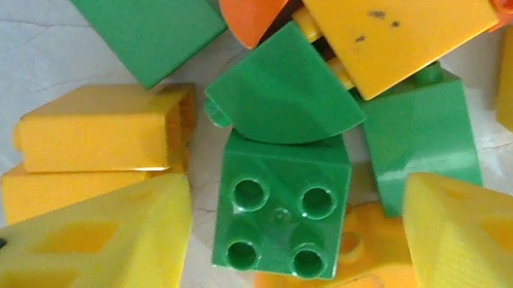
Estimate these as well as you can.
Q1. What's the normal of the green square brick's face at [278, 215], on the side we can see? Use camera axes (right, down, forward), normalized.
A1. [-0.11, 0.34, -0.93]

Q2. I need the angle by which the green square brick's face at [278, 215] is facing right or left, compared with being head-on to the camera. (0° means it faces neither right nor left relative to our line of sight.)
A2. 4 degrees left

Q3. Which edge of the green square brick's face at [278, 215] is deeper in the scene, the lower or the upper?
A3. Lower

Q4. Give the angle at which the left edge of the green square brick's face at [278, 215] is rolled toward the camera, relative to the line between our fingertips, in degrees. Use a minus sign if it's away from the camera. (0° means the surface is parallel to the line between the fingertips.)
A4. -1

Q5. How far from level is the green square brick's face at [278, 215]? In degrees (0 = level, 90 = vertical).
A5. 3 degrees

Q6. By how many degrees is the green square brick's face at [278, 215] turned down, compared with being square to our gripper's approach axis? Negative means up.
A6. -20

